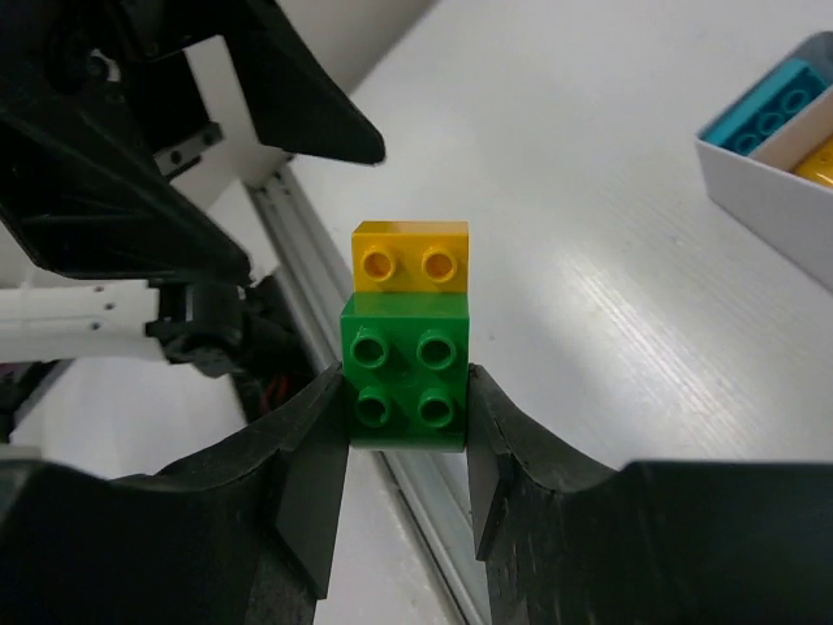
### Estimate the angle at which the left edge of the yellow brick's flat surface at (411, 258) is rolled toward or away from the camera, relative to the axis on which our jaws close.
away by 5 degrees

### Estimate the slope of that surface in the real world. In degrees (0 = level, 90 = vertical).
40 degrees

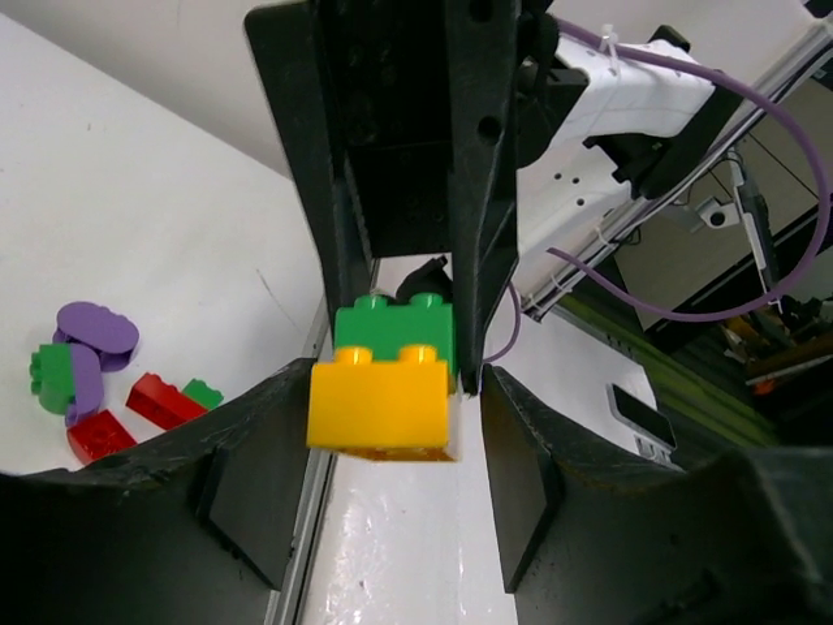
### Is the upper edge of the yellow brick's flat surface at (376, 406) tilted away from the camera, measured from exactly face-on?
yes

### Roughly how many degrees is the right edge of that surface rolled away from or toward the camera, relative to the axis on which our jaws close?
toward by 6 degrees

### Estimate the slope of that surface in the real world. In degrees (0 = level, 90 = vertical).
45 degrees

